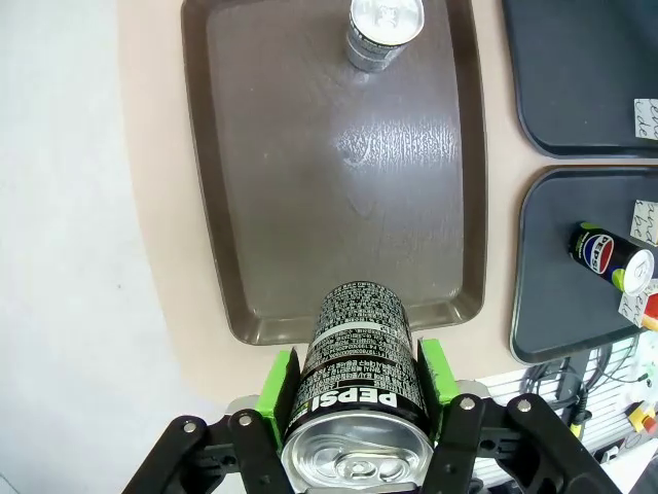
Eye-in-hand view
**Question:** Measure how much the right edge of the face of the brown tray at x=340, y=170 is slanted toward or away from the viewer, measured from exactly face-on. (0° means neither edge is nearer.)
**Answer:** Away by 3°

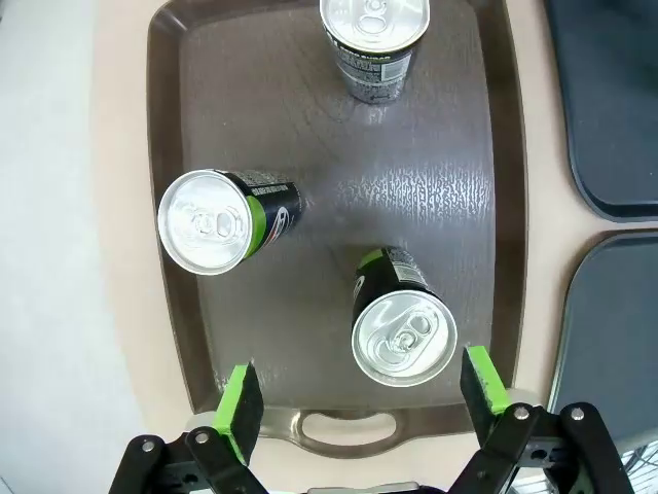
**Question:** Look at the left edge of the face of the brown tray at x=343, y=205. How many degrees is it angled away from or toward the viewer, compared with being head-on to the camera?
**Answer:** Away by 4°

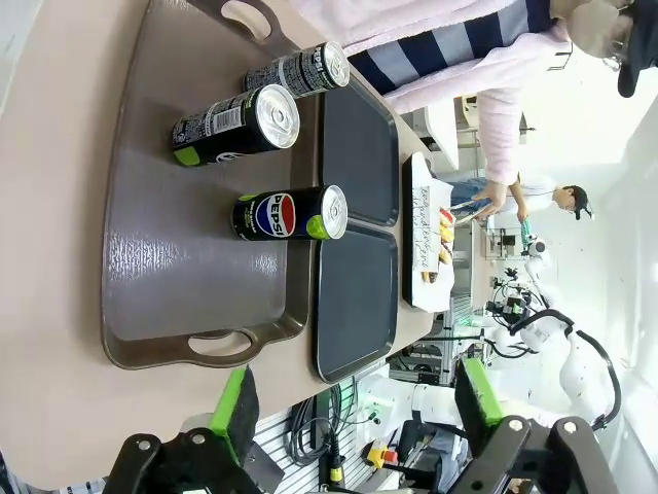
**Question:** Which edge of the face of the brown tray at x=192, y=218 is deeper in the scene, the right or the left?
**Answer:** Right

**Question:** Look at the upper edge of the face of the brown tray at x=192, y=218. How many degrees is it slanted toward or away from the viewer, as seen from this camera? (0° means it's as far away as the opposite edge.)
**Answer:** Away by 5°

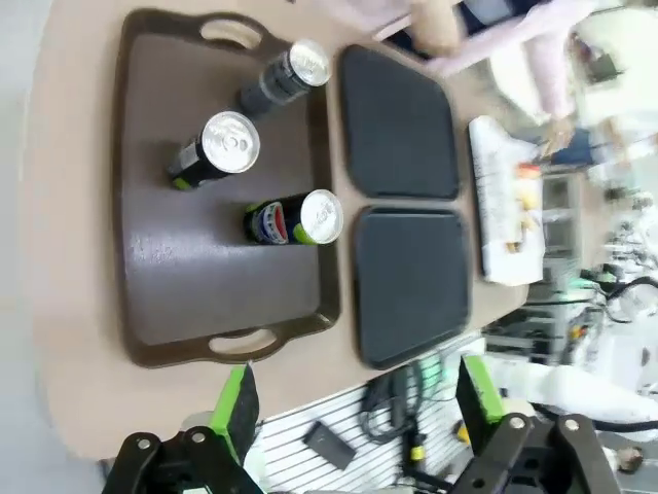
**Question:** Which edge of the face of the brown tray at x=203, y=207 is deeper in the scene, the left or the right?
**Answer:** Right

